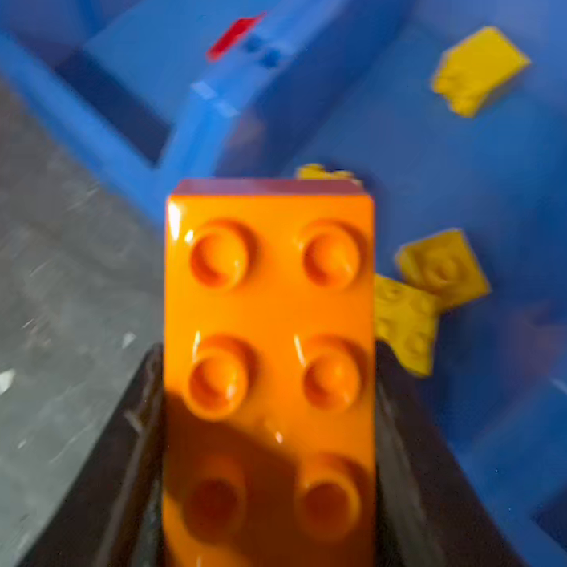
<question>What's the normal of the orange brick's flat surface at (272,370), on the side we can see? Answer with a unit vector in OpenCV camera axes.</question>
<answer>(0.07, 0.25, -0.97)</answer>
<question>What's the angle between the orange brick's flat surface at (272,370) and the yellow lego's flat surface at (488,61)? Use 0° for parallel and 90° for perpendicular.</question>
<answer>23 deg.</answer>
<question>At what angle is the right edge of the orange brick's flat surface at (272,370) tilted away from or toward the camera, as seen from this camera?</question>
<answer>Away by 3 deg.</answer>
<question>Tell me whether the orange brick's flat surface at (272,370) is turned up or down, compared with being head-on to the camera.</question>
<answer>Down.</answer>
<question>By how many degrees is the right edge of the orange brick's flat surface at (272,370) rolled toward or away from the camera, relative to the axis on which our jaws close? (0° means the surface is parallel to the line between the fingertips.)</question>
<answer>Away by 1 deg.</answer>
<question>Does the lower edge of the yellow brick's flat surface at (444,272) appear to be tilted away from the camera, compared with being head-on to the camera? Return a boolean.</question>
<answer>False</answer>
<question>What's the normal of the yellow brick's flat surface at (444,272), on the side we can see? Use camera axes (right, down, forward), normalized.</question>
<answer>(-0.06, -0.26, -0.96)</answer>
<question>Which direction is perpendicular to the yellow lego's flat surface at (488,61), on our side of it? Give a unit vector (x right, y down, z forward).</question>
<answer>(0.03, -0.14, -0.99)</answer>
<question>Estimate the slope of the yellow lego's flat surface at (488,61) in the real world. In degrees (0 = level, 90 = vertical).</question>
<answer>7 deg.</answer>
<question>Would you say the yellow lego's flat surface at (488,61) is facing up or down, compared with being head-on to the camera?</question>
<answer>Up.</answer>
